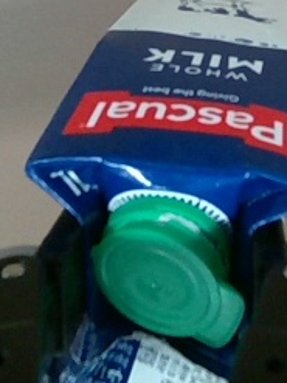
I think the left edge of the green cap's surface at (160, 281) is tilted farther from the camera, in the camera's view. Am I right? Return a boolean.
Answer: true
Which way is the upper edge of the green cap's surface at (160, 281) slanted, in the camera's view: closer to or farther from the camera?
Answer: closer
